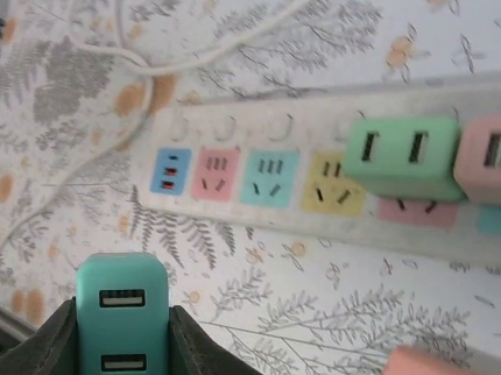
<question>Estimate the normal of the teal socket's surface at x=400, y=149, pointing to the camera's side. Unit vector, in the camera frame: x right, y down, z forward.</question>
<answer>[-0.54, -0.23, -0.81]</answer>
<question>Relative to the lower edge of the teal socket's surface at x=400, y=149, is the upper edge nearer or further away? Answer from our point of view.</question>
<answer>Further away.</answer>
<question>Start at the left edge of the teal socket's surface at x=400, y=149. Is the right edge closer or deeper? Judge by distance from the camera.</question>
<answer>Closer.</answer>
